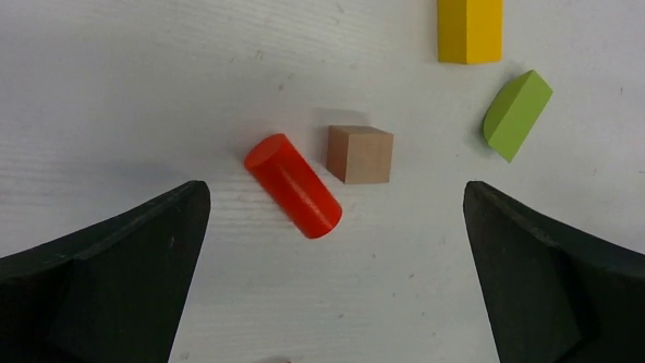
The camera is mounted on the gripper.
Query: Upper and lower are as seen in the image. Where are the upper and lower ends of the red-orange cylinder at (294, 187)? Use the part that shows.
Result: (258, 143) and (330, 231)
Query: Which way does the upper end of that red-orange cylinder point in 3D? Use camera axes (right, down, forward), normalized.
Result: x=-0.56, y=-0.72, z=-0.40
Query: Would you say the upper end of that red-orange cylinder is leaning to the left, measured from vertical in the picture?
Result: Yes
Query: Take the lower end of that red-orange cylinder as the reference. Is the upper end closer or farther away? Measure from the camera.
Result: Closer
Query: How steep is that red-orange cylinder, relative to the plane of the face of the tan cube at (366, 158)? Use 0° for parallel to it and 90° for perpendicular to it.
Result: 1°
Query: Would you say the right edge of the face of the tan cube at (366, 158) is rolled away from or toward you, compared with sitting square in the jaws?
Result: Away from me
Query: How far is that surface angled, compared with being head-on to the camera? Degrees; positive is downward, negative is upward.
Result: 15
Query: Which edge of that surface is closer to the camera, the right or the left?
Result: The left edge
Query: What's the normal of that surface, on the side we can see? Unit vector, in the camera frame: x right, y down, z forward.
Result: x=0.34, y=0.28, z=-0.90
